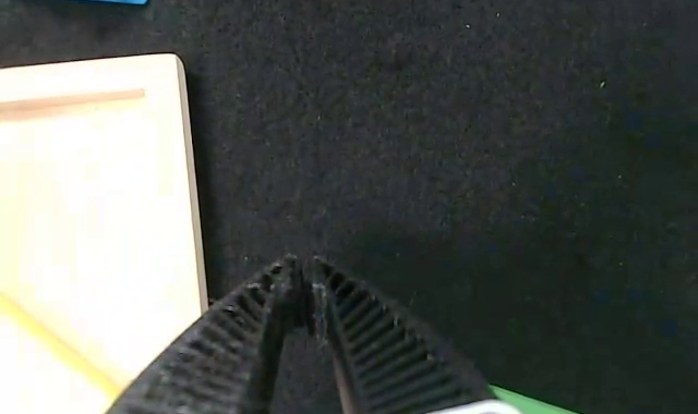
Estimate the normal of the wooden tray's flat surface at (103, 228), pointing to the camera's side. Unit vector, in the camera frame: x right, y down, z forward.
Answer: x=0.04, y=-0.11, z=-0.99
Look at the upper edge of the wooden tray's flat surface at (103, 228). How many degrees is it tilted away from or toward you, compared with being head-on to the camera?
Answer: 4 deg away
